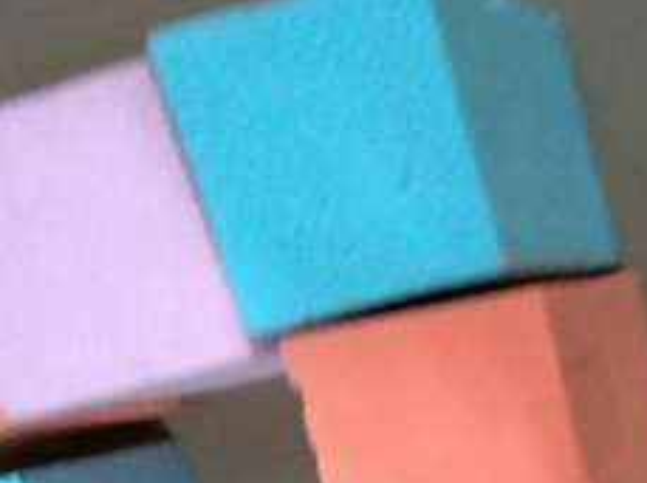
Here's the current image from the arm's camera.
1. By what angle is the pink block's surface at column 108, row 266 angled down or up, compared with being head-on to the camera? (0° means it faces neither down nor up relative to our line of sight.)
6° down
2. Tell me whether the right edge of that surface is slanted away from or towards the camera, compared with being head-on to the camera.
Towards
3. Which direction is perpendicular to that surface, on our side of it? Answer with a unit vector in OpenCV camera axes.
[-0.54, 0.04, -0.84]
